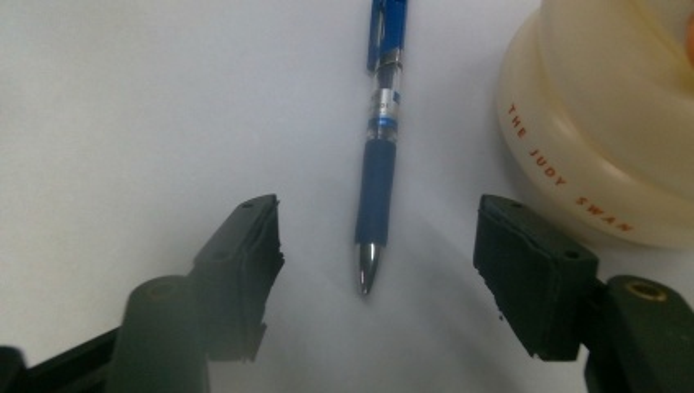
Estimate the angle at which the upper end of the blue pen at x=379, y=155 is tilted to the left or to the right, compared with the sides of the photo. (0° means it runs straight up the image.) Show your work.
Ends: upper x=393, y=0; lower x=365, y=295
Result: 5° right.
